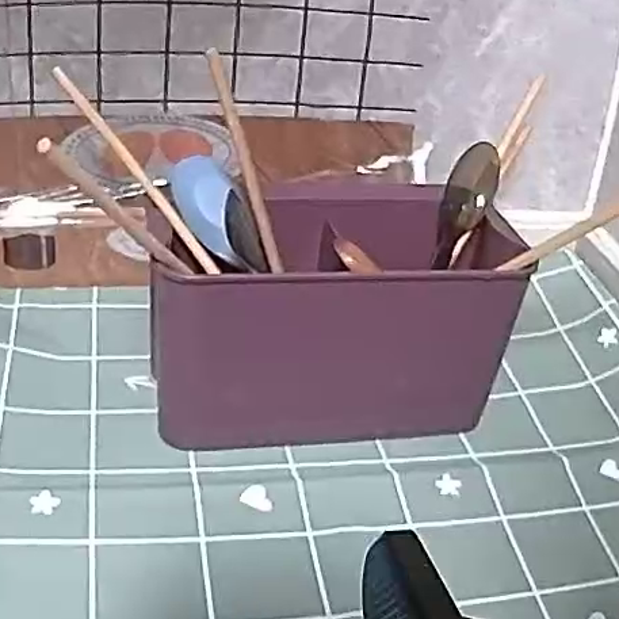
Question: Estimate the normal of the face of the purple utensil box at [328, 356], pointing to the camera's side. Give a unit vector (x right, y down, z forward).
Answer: (0.24, 0.56, -0.80)

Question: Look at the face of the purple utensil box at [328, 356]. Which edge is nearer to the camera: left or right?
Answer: Left

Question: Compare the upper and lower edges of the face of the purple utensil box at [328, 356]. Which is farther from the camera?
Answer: Lower

